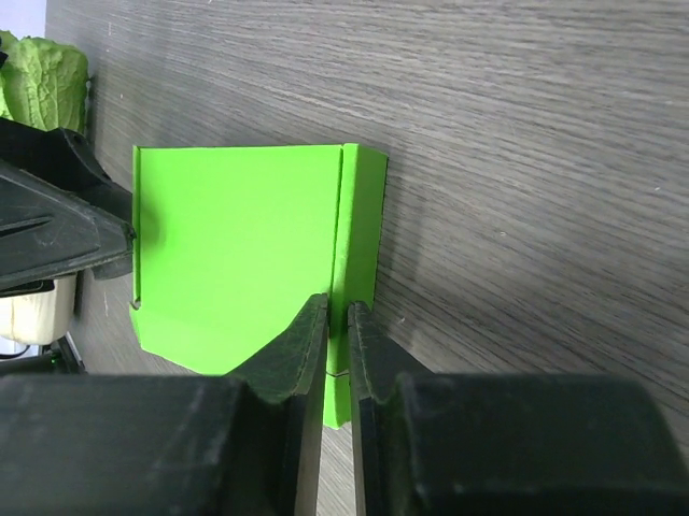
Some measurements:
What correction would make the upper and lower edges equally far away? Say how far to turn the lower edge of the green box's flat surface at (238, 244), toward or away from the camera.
Turn it toward the camera by 5 degrees
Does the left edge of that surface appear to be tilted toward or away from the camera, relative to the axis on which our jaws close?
Away from the camera
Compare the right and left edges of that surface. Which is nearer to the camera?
The right edge
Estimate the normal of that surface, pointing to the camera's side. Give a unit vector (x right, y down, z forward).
[-0.56, 0.08, -0.83]
